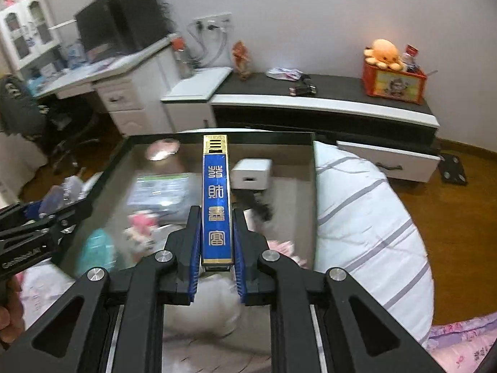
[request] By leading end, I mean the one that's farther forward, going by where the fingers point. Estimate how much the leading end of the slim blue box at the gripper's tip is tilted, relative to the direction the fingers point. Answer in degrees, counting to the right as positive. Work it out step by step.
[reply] Ends: upper column 215, row 134; lower column 217, row 268
Axis, lower to upper (right, down, forward): [-0.10, -0.84, 0.53]
Fingers: [-0.14, -0.37, 0.92]
Result: -1
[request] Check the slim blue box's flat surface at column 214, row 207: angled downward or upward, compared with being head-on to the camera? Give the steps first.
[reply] Normal (right, down, forward): [0.09, -0.54, -0.84]
Result: Up
